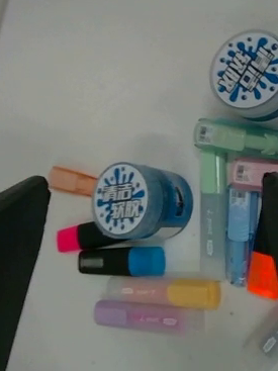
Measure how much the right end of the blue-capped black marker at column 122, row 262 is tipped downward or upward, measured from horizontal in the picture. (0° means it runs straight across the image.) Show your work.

Ends: right column 165, row 261; left column 78, row 262
Result: 0°

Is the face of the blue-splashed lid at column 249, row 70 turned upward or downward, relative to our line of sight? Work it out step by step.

Normal (right, down, forward): [-0.60, -0.08, -0.80]
Result: upward

